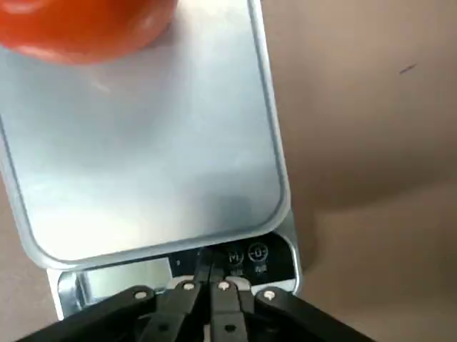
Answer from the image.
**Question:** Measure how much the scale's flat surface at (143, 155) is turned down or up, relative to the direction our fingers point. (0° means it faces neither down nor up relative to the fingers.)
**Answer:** up by 3 deg

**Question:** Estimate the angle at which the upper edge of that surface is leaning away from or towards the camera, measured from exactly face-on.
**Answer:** 0 deg

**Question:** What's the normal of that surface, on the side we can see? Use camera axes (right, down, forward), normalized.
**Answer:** x=0.03, y=0.06, z=-1.00

